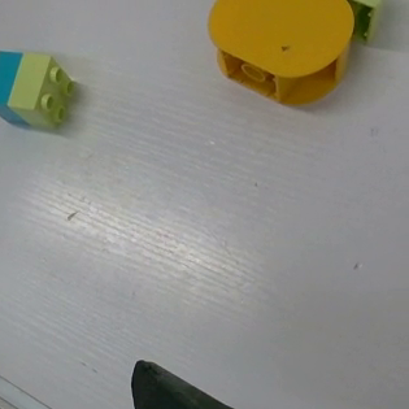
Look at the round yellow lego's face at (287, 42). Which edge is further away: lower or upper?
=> Upper.
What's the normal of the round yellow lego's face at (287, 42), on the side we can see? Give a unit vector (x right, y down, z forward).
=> (-0.17, -0.24, -0.96)
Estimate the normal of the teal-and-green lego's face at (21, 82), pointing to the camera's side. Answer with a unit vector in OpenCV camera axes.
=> (-0.15, -0.25, -0.96)
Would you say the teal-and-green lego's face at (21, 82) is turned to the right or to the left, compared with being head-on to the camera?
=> Left.
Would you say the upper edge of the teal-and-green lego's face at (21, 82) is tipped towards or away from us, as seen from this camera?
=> Away.
